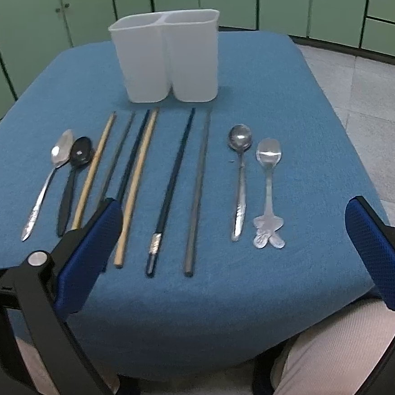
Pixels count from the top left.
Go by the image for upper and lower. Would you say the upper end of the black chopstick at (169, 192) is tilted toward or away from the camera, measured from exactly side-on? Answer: away from the camera
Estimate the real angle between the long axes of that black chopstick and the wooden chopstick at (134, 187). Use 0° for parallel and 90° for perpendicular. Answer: 6 degrees
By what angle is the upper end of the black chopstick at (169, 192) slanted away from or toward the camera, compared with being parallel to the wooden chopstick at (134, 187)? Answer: toward the camera by 1 degree
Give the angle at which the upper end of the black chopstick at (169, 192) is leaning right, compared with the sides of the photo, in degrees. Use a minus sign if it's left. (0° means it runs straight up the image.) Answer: 15
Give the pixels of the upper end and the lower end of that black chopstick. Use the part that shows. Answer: (194, 108) and (148, 276)
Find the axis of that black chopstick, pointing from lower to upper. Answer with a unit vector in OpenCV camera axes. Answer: x=0.15, y=-0.80, z=0.58
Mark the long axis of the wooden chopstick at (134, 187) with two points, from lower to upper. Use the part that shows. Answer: (117, 267) and (155, 107)
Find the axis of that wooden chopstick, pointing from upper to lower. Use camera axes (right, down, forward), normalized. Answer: x=-0.04, y=0.81, z=-0.58
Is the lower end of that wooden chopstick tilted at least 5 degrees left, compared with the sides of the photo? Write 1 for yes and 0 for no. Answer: 1
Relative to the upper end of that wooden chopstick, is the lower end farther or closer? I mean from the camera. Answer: closer
